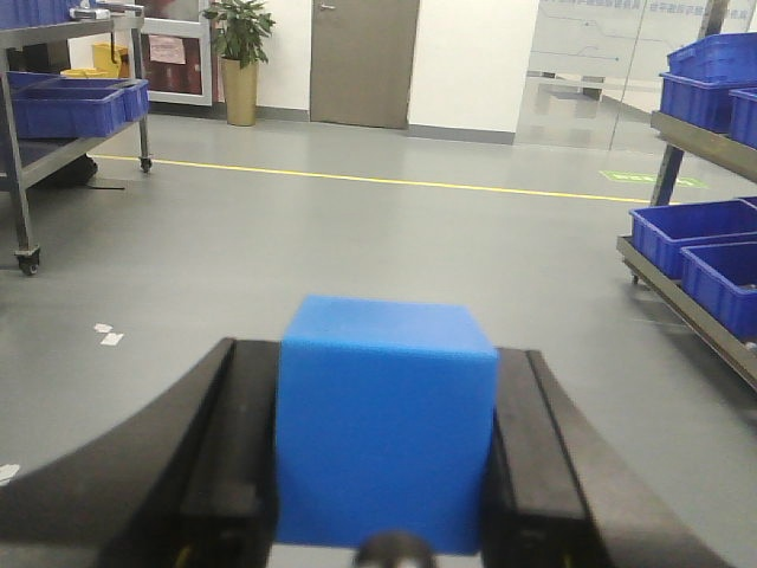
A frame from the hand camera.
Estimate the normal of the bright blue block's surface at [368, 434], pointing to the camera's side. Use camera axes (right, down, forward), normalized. x=-0.02, y=0.33, z=-0.94
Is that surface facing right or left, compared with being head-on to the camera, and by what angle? left by 3°
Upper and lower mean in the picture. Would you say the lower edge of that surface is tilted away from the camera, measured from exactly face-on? yes
